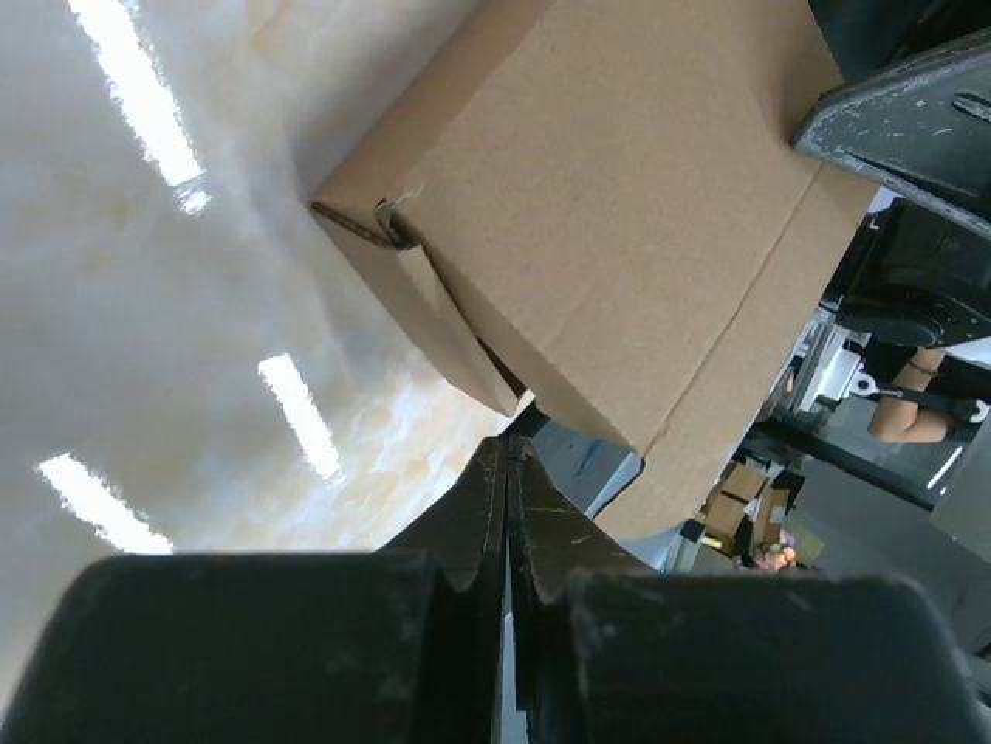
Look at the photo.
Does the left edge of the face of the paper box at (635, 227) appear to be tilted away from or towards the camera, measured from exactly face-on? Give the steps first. Normal (right, down, forward): (0.51, 0.11, -0.85)
Result: towards the camera
